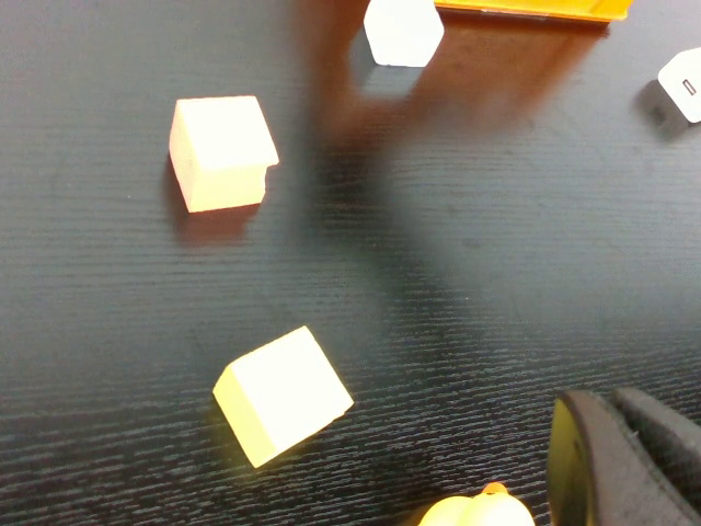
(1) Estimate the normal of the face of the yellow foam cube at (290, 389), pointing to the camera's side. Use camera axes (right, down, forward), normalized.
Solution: x=0.33, y=-0.47, z=-0.82
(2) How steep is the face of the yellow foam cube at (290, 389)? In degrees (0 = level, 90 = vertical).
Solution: 1°.
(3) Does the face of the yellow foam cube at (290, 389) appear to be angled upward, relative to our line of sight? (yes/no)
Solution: Yes.
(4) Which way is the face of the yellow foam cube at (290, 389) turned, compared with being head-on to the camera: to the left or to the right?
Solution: Right.
